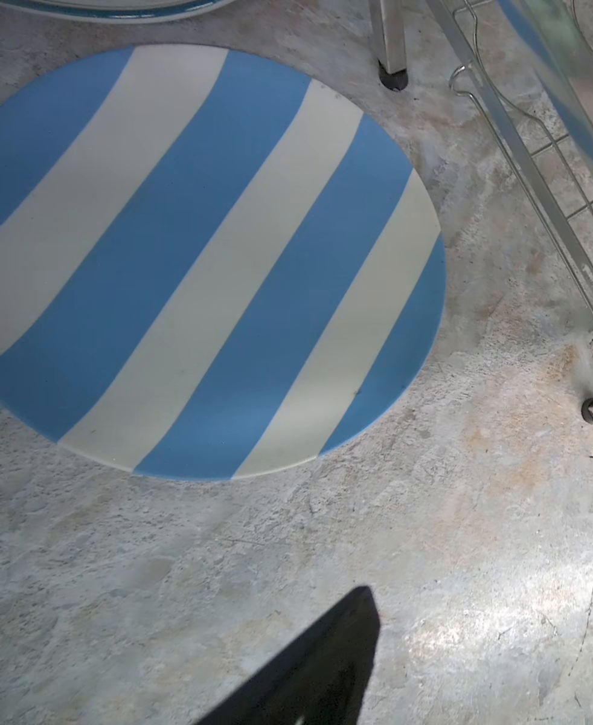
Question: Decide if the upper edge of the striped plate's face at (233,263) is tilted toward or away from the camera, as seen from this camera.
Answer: away

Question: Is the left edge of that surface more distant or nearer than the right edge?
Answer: more distant

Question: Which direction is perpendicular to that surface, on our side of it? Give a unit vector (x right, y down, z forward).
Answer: [-0.25, -0.11, -0.96]

